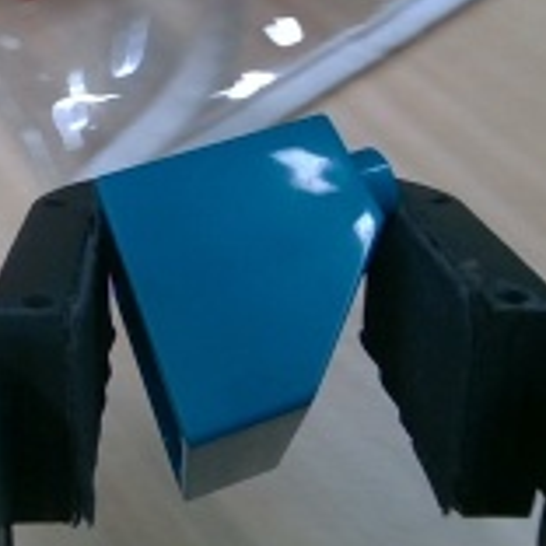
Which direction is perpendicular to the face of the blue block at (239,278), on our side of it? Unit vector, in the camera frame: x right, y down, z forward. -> (0.11, -0.41, -0.90)
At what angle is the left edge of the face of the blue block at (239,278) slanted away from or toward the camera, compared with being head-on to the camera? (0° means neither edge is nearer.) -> Toward the camera by 4 degrees
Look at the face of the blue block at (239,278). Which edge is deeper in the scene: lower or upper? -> The upper edge
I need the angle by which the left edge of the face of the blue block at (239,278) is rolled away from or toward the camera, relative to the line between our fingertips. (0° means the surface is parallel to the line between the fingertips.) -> Away from the camera by 1 degree
